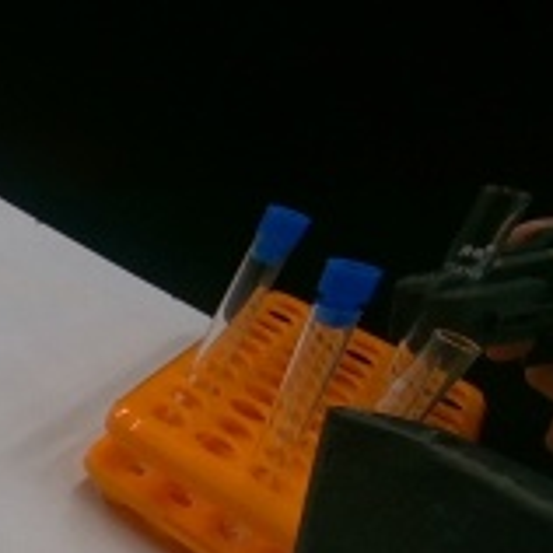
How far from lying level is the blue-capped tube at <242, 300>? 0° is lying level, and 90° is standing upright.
83°

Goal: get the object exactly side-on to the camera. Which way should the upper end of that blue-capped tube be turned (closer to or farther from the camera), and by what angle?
Turn it farther from the camera by 23°

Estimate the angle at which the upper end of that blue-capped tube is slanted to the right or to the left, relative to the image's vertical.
To the right by 29°

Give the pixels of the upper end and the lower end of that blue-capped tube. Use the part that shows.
<291, 211> and <196, 384>

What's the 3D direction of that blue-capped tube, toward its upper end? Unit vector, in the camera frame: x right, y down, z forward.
(0.40, -0.85, -0.35)

